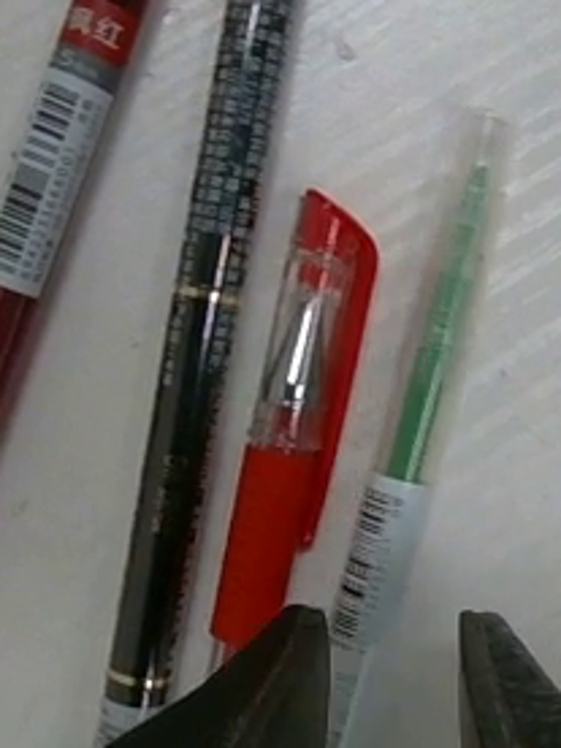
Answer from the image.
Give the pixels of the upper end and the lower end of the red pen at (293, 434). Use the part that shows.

(352, 201) and (235, 663)

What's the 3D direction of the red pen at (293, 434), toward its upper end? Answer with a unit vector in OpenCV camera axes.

(0.25, -0.97, -0.04)

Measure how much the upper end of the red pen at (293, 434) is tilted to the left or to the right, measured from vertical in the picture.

To the right by 14°.

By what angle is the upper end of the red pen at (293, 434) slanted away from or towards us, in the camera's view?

Towards us by 6°.

